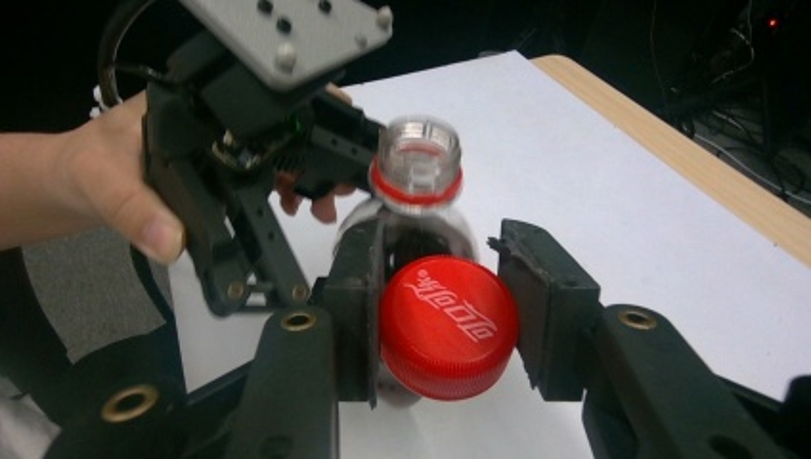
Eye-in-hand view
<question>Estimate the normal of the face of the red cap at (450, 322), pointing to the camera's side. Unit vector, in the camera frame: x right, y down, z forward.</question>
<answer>(0.10, -0.64, -0.76)</answer>
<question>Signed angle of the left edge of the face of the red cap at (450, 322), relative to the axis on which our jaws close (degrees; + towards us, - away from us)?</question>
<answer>5</answer>
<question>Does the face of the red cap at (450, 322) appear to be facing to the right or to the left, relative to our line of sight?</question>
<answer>To the right.</answer>
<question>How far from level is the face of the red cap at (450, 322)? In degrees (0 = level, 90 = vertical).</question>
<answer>4 degrees.</answer>
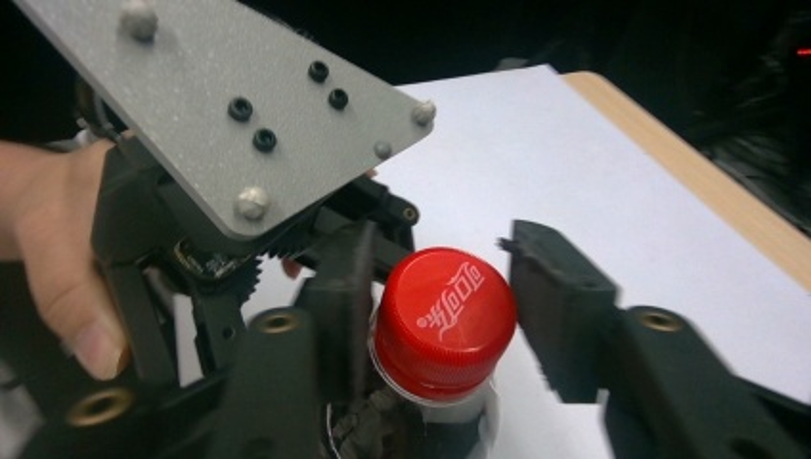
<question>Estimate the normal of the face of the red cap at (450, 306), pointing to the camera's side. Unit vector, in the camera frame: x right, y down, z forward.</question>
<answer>(0.22, -0.69, -0.69)</answer>
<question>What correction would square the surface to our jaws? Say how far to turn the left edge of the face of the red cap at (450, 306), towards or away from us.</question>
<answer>Turn it 12 degrees away from us.</answer>
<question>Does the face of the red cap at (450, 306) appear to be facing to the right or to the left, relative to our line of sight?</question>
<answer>To the right.</answer>
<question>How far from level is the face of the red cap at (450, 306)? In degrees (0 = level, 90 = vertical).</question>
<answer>9 degrees.</answer>
